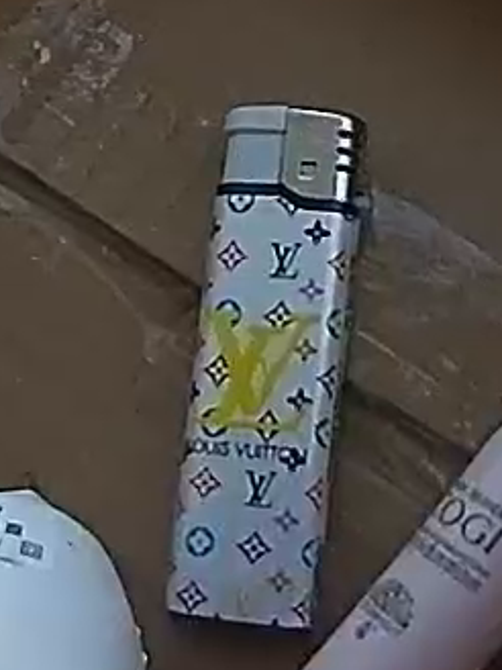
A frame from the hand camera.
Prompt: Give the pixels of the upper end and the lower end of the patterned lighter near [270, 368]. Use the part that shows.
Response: [309, 107] and [227, 626]

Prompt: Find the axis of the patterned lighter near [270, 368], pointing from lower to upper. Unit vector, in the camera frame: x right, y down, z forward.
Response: [0.15, -0.98, 0.13]

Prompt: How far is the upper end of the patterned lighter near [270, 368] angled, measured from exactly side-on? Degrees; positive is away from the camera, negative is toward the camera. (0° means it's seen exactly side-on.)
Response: 6

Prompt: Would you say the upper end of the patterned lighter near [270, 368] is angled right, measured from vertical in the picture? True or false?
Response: True

